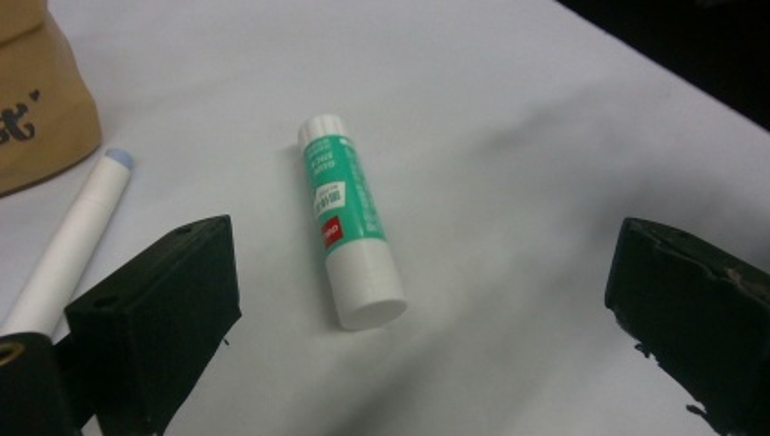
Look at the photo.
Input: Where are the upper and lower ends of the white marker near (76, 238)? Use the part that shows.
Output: (122, 151) and (22, 338)
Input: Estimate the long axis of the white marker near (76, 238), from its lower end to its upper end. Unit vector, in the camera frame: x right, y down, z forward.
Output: [-0.01, -0.81, 0.59]
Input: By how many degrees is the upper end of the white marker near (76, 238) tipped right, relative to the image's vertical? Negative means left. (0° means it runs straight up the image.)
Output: 28
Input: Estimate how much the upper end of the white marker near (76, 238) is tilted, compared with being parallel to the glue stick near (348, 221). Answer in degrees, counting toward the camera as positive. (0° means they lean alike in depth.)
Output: 7
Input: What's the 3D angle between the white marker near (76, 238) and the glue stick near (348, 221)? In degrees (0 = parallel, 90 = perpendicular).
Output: 16 degrees.
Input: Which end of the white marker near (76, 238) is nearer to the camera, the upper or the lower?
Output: The lower end.
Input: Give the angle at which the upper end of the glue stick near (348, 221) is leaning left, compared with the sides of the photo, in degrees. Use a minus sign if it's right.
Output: 16
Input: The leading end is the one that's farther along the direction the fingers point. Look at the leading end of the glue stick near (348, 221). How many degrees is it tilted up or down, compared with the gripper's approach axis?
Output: Up by 40 degrees.
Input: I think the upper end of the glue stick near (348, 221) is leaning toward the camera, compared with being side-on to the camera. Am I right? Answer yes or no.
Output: No.
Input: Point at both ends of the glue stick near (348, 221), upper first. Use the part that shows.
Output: (318, 116) and (379, 325)
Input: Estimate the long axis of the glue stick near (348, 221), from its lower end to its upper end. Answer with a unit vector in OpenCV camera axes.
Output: [-0.28, -0.81, 0.51]
